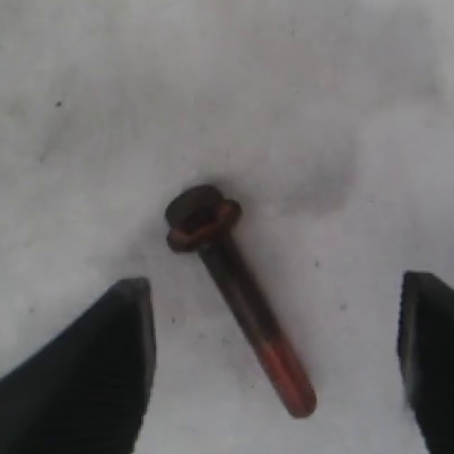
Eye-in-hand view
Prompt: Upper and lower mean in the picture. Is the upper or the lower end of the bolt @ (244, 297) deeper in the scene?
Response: lower

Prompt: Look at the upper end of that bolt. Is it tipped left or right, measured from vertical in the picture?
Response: left

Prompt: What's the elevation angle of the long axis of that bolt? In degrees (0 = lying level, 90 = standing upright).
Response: 5°

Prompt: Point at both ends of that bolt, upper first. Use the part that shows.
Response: (183, 191) and (310, 415)

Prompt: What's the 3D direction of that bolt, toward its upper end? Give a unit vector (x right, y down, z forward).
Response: [-0.44, -0.79, -0.44]

